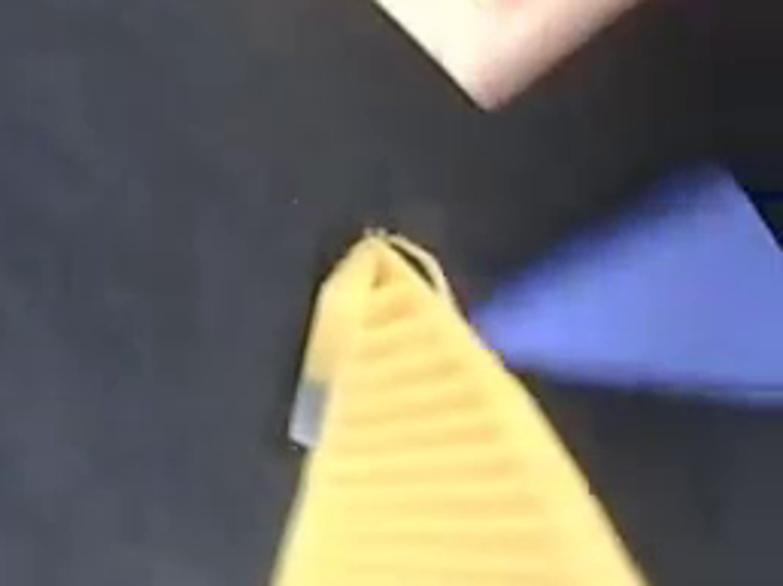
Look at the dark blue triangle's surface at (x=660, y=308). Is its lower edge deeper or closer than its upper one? deeper
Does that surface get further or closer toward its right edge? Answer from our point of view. further
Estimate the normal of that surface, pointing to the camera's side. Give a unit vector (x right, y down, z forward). (0.25, 0.45, -0.86)
